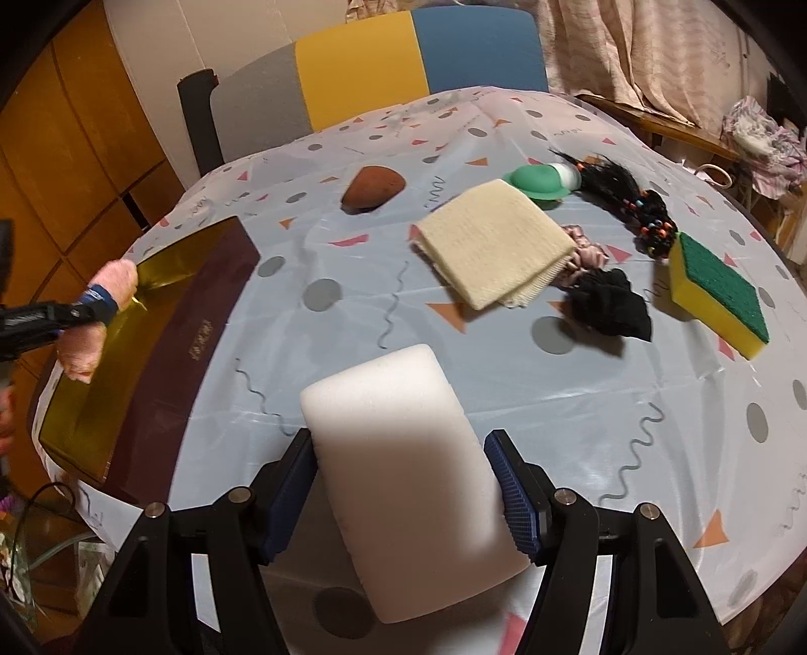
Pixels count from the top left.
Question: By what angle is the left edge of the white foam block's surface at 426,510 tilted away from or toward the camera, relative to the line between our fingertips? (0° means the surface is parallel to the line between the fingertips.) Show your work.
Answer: Normal (right, down, forward): x=-0.02, y=-0.64, z=-0.77
Line between the fingertips: x=1.00, y=0.00, z=0.01
Result: 2 degrees away

